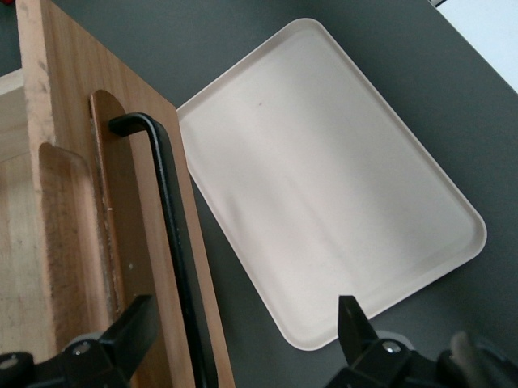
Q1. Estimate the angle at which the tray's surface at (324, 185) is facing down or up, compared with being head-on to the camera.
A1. 10 deg up

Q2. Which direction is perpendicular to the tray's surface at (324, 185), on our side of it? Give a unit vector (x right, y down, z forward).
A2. x=-0.27, y=-0.14, z=-0.95

